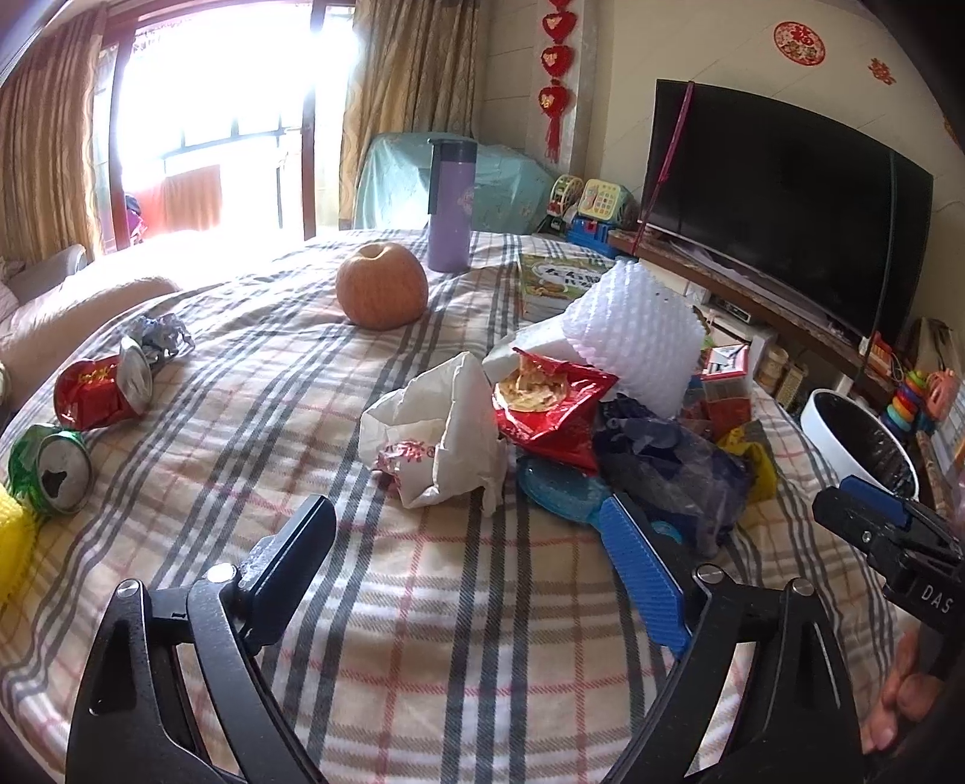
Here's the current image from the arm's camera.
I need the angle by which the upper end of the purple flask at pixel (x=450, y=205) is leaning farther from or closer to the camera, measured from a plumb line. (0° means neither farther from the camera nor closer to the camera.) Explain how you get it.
Ends: upper (x=453, y=138); lower (x=447, y=272)
Axis, lower to upper (right, down, forward): [0.08, -0.81, -0.59]
Up: [0.11, -0.79, -0.60]
Result: Farther from the camera by 1°.

